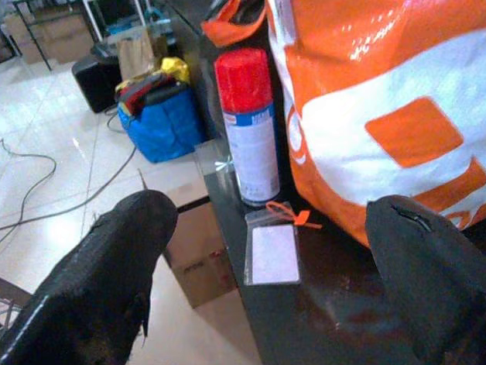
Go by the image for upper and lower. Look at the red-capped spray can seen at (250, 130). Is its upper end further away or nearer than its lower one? Nearer
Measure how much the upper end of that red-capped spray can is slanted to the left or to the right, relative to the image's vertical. 8 degrees left
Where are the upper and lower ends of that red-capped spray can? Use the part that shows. (239, 49) and (260, 205)
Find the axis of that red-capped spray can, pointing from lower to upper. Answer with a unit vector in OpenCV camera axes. (-0.13, -0.76, -0.63)
